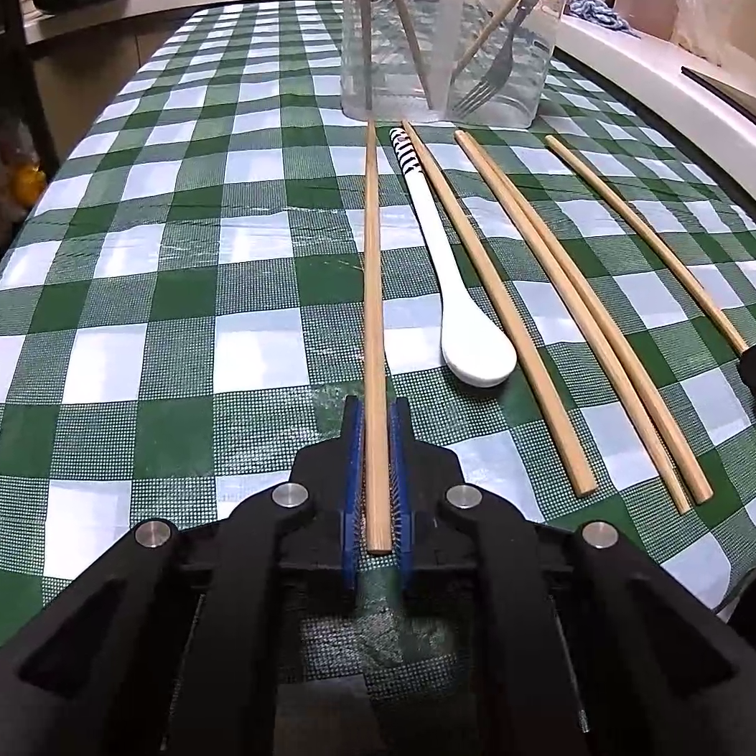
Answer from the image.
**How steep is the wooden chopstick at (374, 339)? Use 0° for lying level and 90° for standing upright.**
2 degrees

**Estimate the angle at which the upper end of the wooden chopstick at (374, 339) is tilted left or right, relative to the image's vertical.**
1 degree left

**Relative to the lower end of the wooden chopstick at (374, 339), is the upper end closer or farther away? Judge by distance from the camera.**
farther away

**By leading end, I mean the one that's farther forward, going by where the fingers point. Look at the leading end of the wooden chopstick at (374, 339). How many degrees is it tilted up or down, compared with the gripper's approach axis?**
30 degrees up

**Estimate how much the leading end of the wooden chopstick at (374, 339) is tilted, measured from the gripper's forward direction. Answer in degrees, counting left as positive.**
1

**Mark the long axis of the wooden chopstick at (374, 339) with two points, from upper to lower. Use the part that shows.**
(371, 120) and (378, 556)

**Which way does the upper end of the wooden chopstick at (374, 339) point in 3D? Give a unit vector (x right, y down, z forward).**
(-0.02, -0.83, 0.56)

